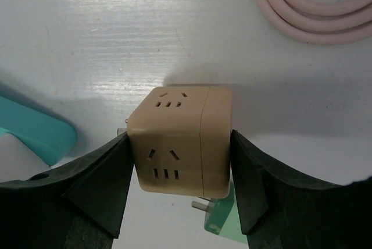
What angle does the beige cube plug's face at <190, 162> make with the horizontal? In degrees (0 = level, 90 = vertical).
4°
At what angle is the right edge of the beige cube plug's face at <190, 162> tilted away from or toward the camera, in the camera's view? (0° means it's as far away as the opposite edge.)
11° toward
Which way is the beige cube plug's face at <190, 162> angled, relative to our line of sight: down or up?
Down
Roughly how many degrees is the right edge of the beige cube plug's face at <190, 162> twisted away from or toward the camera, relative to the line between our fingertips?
8° toward
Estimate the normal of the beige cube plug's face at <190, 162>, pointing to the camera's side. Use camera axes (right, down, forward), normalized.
[-0.17, 0.48, -0.86]
